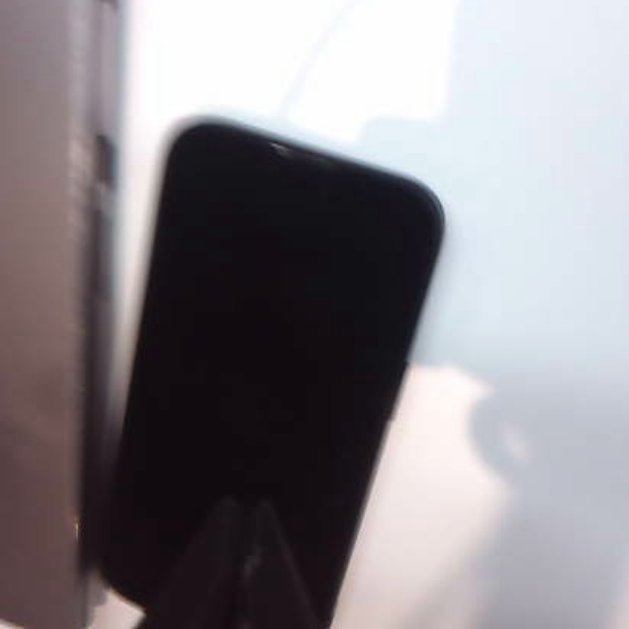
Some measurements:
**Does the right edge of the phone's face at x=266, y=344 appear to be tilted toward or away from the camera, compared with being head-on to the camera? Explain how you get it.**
Normal (right, down, forward): [-0.31, 0.29, -0.91]
Result: Toward the camera.

